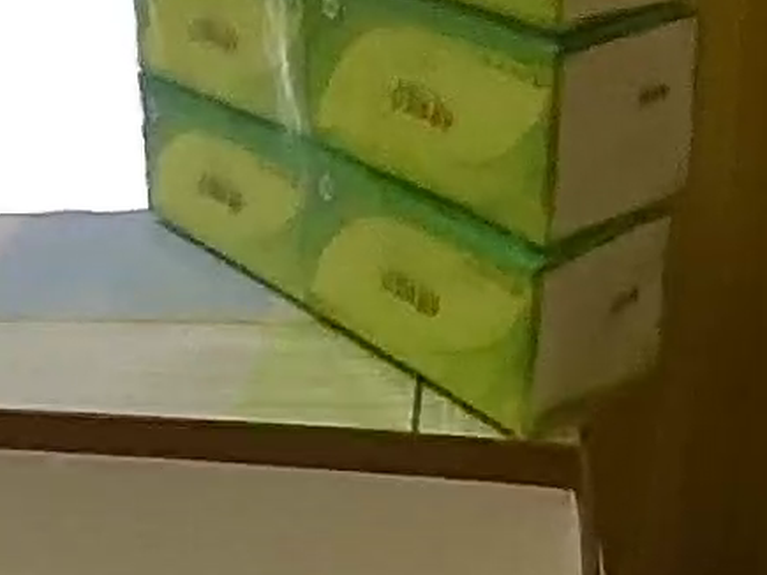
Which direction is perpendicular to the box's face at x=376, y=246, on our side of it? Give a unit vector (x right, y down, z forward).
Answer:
(-0.73, 0.27, -0.63)
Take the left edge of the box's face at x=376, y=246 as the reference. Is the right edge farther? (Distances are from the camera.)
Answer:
no
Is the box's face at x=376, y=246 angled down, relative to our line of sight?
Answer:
yes
